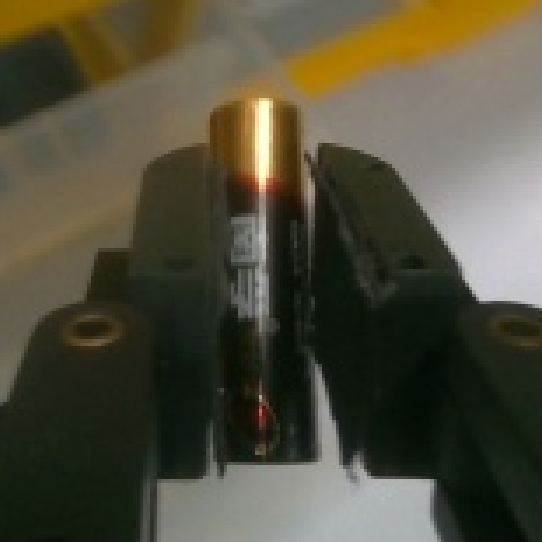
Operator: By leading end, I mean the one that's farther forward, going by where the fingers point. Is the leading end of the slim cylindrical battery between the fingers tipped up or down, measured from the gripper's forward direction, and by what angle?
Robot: Up by 45 degrees
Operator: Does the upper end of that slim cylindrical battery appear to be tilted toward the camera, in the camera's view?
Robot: No
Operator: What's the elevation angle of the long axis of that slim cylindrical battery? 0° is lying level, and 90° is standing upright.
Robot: 1 degree
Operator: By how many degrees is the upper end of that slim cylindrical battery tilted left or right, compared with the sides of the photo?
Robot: Left by 3 degrees
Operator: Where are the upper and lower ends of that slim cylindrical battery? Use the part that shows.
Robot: (253,99) and (272,460)
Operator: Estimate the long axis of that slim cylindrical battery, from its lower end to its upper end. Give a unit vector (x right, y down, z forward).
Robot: (-0.05, -0.94, 0.33)
